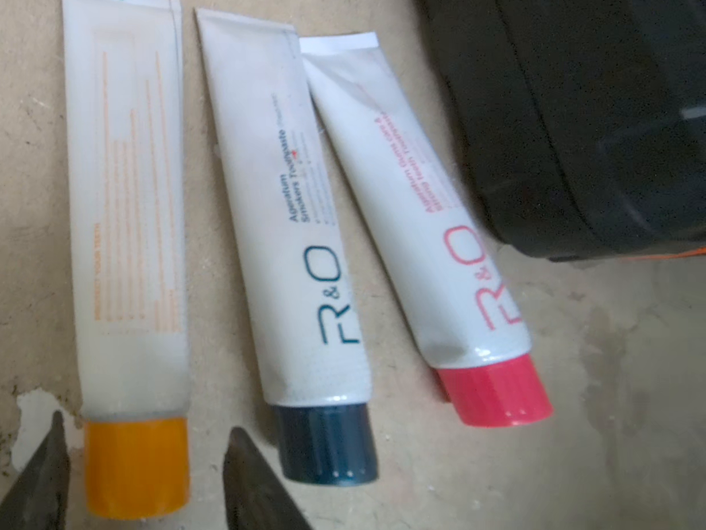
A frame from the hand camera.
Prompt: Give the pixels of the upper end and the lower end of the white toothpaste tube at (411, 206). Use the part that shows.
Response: (322, 24) and (517, 425)

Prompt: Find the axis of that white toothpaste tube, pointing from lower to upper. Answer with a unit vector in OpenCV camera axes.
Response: x=-0.34, y=-0.92, z=0.16

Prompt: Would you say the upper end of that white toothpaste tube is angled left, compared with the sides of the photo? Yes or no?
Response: Yes.

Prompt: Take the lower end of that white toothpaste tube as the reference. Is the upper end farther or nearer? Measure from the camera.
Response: Farther.

